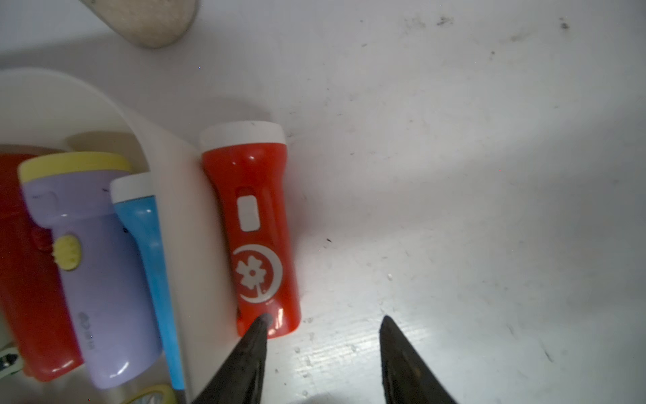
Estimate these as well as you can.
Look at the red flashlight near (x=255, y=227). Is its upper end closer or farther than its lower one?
closer
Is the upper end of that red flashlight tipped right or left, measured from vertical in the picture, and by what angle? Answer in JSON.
{"direction": "left", "degrees": 11}
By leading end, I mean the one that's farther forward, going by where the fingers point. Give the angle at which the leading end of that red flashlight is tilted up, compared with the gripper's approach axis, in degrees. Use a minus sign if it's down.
71
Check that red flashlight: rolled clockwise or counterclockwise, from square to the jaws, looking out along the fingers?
counterclockwise
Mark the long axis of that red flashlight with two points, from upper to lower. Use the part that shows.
(x=235, y=121) and (x=276, y=338)
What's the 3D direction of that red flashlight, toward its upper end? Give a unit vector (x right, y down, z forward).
[-0.15, -0.98, -0.16]
